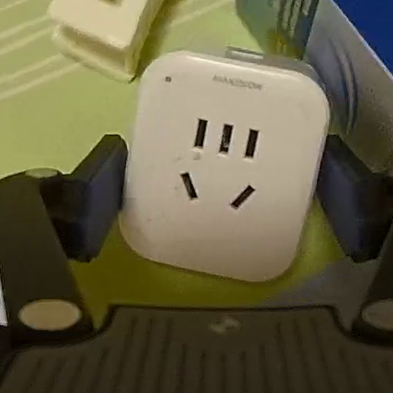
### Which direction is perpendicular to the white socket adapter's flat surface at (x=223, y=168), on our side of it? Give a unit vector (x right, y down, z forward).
(-0.16, 0.12, -0.98)

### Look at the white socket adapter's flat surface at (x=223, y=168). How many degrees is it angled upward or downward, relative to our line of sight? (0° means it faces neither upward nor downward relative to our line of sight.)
5° down

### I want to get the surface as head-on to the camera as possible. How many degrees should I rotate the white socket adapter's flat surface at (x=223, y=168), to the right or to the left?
turn it 6° right

